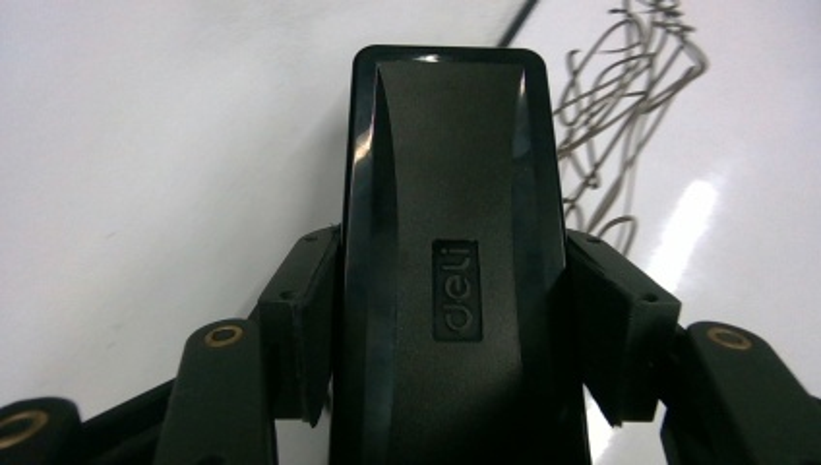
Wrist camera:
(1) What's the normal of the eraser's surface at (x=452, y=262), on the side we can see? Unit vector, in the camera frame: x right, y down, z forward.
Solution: x=0.03, y=-0.30, z=-0.95
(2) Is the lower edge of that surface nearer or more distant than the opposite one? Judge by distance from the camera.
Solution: Nearer
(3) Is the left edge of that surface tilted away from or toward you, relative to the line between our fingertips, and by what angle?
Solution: Toward by 2°
